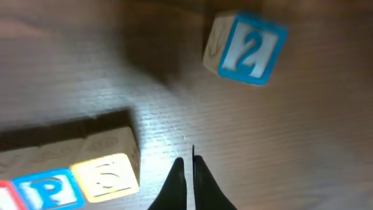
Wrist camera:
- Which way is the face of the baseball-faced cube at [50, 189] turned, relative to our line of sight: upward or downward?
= downward
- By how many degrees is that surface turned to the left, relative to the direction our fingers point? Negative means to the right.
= -11
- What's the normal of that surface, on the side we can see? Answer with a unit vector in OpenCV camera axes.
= [0.19, 0.37, -0.91]
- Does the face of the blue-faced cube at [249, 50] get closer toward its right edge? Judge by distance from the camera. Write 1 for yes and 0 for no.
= 0
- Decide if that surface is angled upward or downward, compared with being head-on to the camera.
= downward
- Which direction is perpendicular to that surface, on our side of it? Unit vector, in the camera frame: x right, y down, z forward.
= [0.18, 0.38, -0.91]
